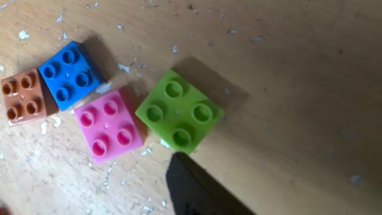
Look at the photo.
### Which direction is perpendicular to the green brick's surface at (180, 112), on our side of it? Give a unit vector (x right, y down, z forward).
x=0.05, y=0.07, z=-1.00

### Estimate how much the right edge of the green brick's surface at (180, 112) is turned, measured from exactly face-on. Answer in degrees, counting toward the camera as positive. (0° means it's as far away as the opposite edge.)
-1

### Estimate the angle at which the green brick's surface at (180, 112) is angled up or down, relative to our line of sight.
down by 5°

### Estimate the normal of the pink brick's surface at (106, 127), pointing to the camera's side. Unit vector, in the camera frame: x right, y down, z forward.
x=0.04, y=0.09, z=-0.99

